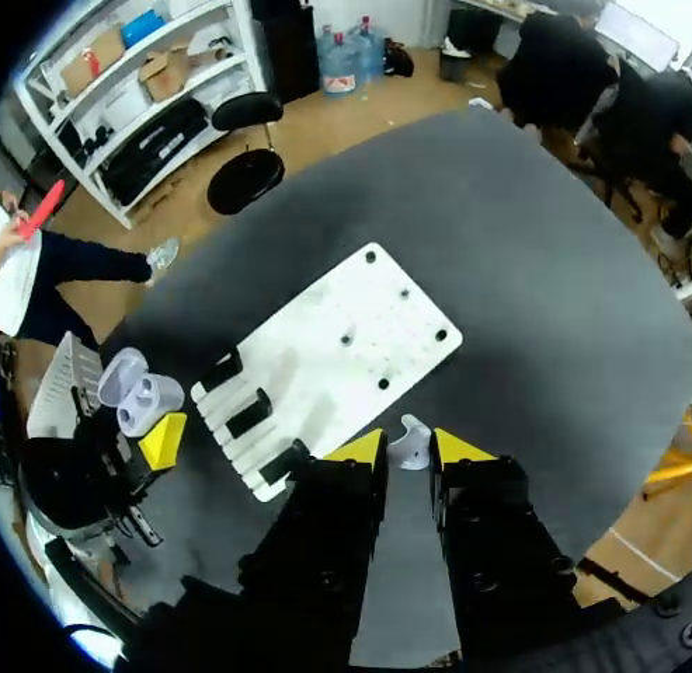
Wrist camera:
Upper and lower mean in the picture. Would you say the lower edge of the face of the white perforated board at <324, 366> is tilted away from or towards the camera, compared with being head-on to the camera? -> Towards.
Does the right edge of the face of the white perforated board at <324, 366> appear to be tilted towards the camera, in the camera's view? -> Yes.
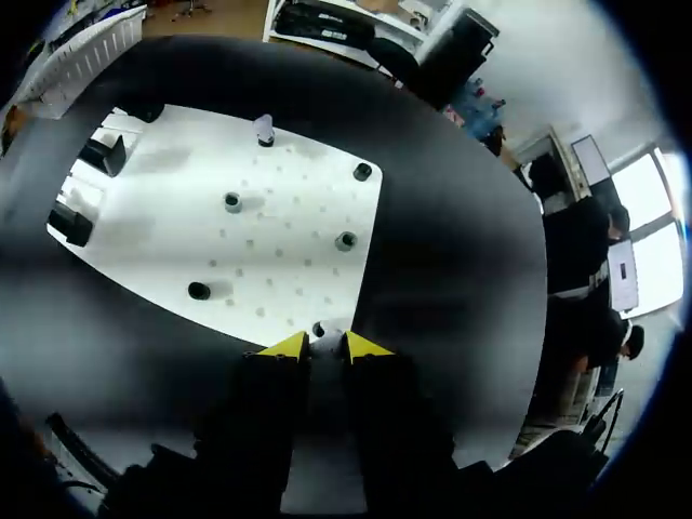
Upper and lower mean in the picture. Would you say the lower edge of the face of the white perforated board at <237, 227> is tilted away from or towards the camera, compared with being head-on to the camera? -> Towards.
